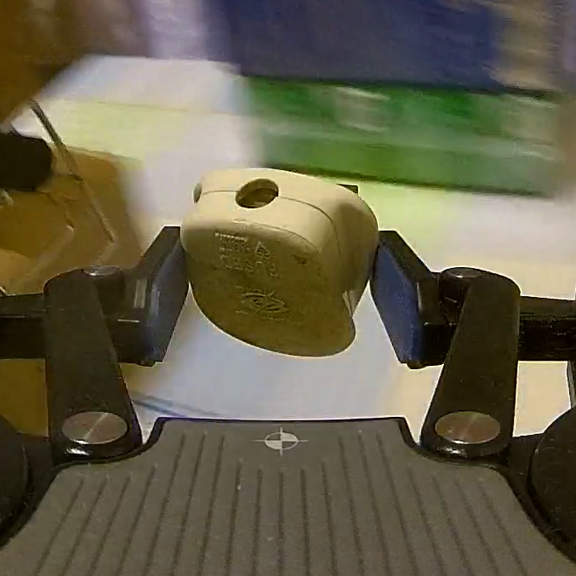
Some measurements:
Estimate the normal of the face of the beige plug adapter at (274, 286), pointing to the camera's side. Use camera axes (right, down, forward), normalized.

x=-0.31, y=0.62, z=-0.72

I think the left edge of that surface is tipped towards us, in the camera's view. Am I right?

No.

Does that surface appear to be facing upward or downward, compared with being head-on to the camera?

Down.

